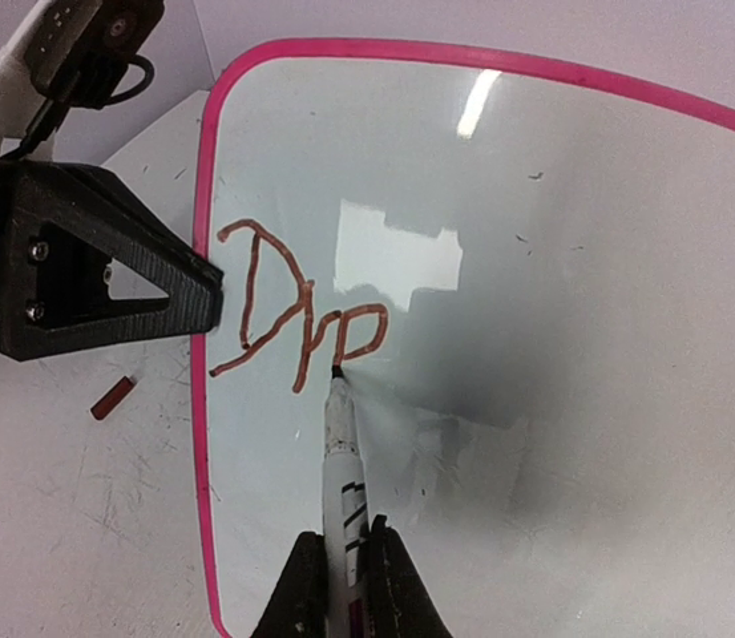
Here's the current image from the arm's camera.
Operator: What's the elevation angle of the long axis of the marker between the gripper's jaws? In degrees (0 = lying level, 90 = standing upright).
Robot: 26 degrees
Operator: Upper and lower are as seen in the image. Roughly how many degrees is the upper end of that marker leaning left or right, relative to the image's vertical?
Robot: 3 degrees left
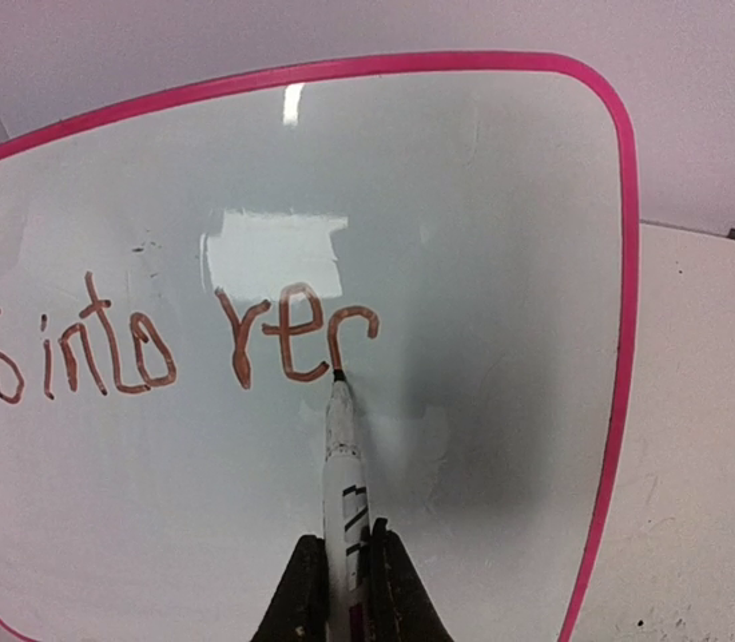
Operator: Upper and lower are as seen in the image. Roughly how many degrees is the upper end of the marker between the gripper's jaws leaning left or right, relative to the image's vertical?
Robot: 2 degrees left
